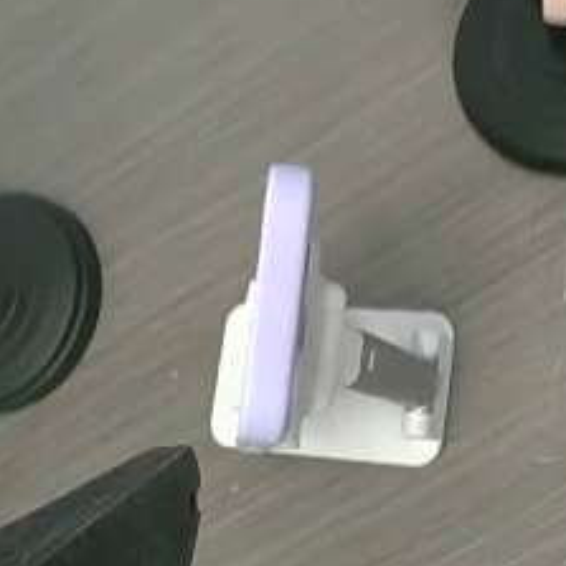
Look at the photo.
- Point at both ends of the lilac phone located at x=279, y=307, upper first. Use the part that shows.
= x=294, y=165 and x=264, y=448
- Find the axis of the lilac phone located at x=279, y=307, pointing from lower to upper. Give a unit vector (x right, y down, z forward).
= x=0.11, y=-0.98, z=0.15
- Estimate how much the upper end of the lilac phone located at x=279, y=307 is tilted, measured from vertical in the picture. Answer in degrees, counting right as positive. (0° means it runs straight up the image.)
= 6
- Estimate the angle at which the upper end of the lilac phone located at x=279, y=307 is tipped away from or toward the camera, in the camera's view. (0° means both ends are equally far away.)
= 7 deg away from the camera.
